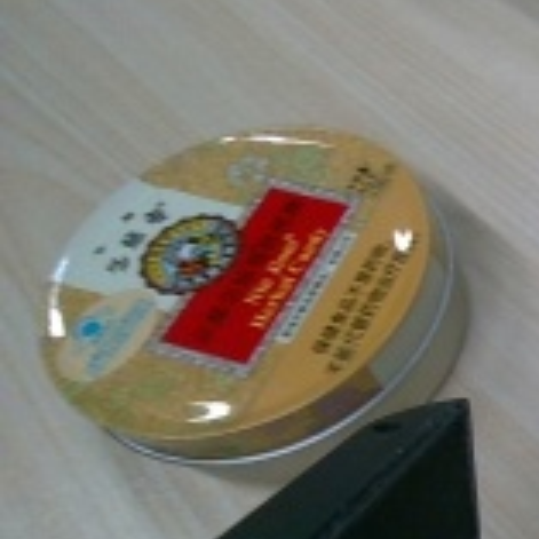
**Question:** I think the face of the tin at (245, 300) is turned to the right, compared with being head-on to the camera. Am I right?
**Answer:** no

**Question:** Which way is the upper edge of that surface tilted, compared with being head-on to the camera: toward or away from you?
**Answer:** away

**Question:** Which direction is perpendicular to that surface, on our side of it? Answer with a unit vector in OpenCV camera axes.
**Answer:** (-0.47, -0.55, -0.69)

